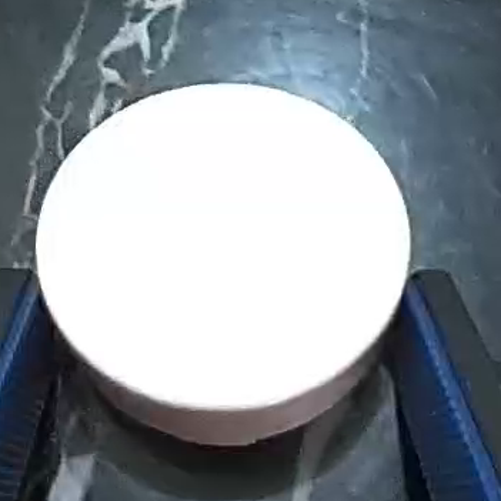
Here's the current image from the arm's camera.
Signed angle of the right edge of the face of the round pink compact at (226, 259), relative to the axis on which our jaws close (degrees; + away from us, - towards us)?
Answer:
-1
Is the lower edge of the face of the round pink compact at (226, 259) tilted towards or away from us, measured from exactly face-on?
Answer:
towards
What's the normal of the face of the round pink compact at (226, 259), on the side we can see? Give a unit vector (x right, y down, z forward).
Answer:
(0.02, -0.40, -0.91)
